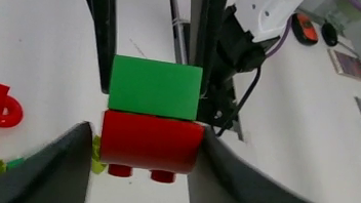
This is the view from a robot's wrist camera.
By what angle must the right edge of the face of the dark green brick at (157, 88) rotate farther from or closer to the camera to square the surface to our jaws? Turn it closer to the camera by 6°
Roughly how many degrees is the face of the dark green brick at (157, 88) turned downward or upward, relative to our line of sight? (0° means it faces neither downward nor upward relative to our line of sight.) Downward by 1°
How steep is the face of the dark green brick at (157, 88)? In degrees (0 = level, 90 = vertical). 43°
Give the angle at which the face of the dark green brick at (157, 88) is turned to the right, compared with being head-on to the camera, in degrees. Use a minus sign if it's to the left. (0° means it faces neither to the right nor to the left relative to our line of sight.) 6
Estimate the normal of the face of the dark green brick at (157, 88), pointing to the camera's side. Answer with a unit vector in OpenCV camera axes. x=0.15, y=0.06, z=-0.99
